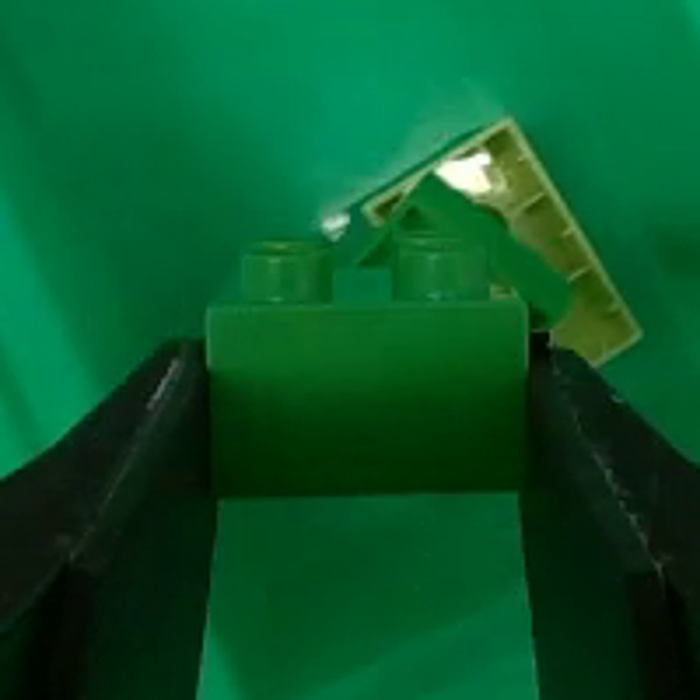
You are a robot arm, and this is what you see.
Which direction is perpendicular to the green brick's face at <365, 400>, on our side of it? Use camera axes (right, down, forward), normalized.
[0.05, 0.17, -0.98]

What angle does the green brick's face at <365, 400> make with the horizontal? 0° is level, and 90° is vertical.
7 degrees

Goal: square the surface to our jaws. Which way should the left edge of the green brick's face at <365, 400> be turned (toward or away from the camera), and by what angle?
Turn it 4 degrees away from the camera

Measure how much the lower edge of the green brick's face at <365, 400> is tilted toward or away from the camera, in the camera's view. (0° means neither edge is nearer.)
12 degrees away from the camera

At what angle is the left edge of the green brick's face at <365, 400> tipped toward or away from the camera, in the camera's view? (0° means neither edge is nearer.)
3 degrees toward the camera

